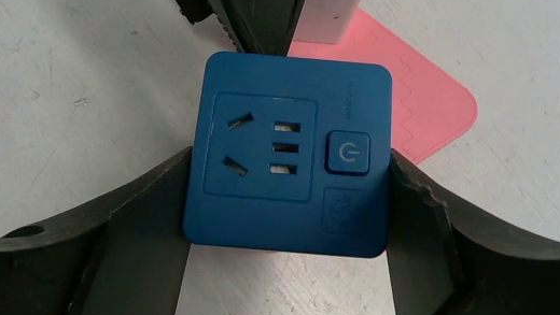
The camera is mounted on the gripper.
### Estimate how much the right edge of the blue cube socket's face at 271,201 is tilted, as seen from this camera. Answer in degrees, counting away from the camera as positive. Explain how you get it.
Normal (right, down, forward): (-0.03, -0.17, -0.98)
Result: -3

